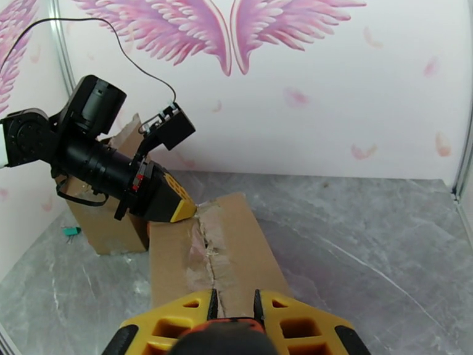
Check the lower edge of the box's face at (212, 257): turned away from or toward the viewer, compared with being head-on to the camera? toward
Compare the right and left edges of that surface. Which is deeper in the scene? left
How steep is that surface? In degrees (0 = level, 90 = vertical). 7°
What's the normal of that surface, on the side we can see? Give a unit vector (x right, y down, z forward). x=-0.17, y=-0.76, z=-0.62
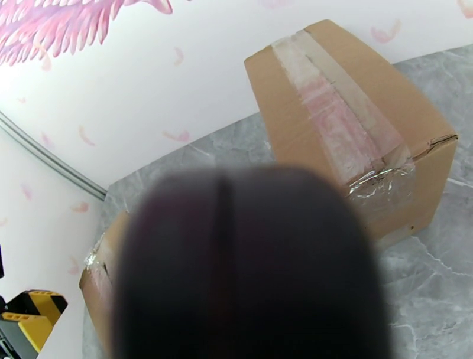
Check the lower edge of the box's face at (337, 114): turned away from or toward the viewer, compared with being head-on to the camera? toward
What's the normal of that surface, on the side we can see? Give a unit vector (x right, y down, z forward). x=-0.54, y=-0.49, z=-0.68
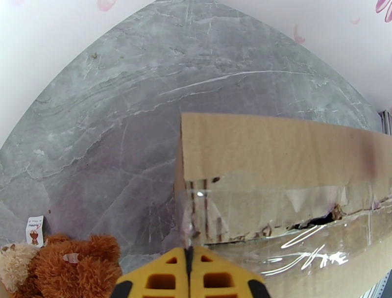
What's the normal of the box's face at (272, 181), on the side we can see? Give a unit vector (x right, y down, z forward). x=0.13, y=-0.35, z=-0.93
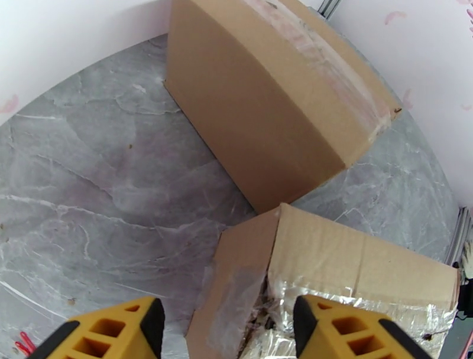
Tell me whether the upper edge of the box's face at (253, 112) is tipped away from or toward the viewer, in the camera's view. toward
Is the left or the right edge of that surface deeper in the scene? left
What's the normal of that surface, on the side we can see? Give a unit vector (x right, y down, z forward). x=-0.78, y=0.48, z=-0.41
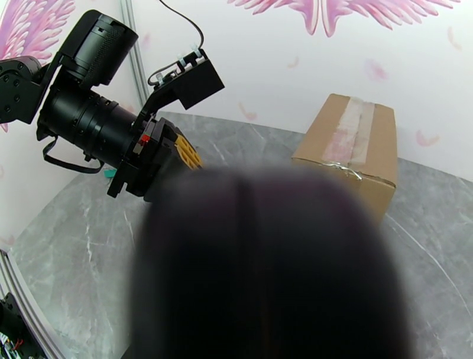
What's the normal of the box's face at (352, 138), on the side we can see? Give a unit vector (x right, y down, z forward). x=-0.10, y=-0.77, z=-0.63
